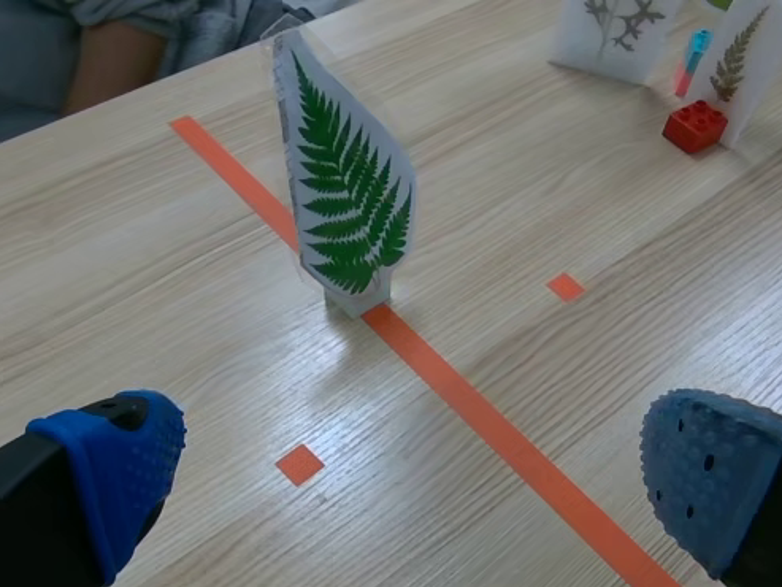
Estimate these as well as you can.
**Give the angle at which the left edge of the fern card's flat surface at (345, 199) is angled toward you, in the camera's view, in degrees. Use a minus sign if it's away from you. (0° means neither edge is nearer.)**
30

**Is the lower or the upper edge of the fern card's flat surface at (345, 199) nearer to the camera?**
the upper edge

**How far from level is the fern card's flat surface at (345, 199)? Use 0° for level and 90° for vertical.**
69 degrees

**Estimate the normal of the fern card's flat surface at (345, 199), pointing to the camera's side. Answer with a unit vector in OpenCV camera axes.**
[0.54, 0.35, -0.76]

